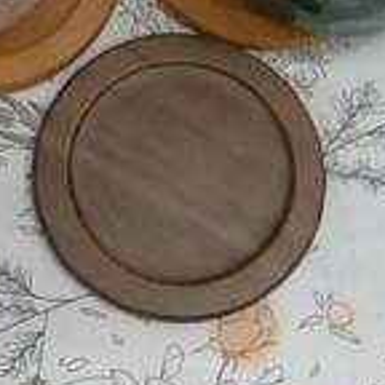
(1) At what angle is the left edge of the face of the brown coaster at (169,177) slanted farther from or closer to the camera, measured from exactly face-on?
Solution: closer by 6 deg
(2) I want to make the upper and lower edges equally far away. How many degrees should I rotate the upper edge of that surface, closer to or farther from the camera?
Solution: turn it closer to the camera by 12 deg
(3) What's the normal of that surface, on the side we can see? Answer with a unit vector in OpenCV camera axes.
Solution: (0.13, -0.20, -0.97)
